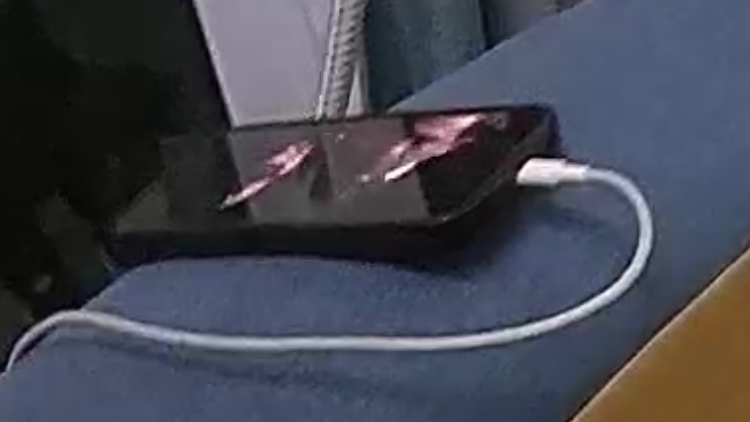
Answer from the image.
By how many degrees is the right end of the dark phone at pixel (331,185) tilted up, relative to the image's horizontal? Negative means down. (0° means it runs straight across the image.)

6

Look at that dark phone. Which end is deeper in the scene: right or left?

the left end

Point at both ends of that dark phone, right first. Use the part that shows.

(557,165) and (108,213)

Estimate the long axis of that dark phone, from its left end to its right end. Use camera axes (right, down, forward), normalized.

[0.86, -0.05, -0.51]

